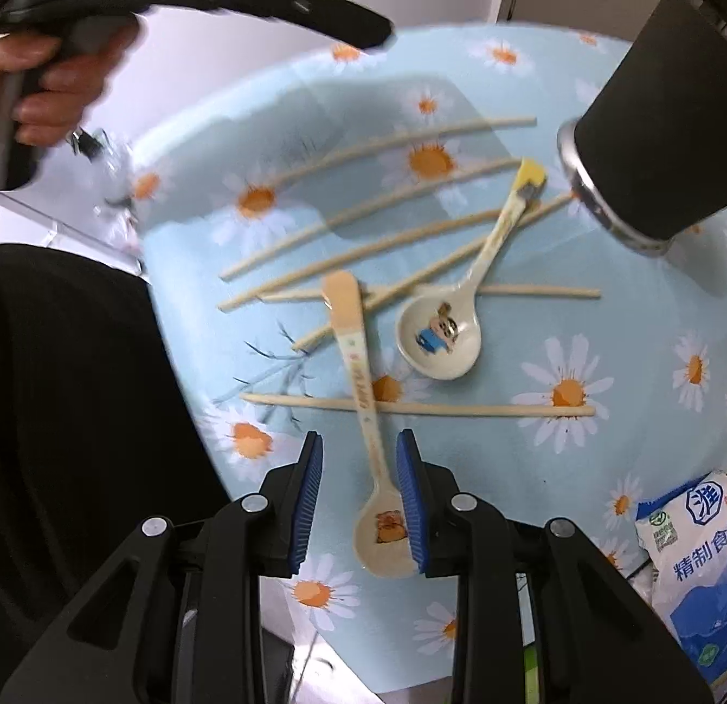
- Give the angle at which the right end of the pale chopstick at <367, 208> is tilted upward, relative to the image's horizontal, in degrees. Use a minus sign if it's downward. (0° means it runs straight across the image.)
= 21
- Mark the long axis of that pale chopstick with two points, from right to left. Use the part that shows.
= <520, 160> and <221, 278>
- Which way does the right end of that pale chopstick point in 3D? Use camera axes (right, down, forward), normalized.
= x=0.91, y=-0.41, z=-0.02
